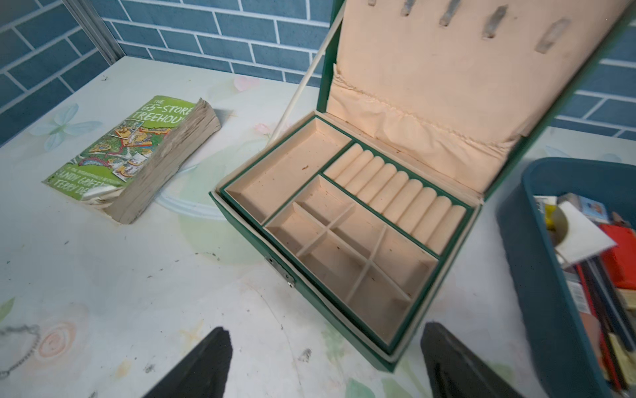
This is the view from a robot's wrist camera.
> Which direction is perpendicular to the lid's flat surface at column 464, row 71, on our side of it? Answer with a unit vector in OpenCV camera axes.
x=-0.59, y=0.36, z=-0.72
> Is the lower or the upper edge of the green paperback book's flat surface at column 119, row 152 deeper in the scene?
Upper.
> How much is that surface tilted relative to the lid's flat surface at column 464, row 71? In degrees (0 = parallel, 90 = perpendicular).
65 degrees.
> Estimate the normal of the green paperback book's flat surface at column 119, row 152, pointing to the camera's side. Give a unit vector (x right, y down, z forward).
x=-0.06, y=-0.57, z=-0.82
